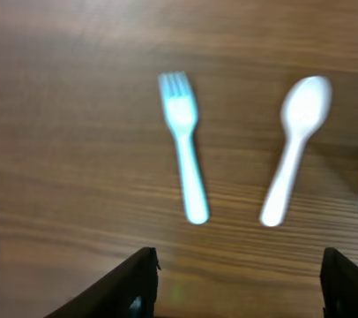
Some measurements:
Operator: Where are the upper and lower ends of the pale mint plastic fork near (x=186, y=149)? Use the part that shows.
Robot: (x=173, y=72) and (x=198, y=224)
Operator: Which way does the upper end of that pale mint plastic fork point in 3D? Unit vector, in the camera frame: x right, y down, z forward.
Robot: x=-0.16, y=-0.88, z=-0.44
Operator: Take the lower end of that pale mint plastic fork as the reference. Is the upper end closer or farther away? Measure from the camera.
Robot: Closer
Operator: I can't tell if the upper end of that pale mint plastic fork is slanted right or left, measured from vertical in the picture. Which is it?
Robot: Left
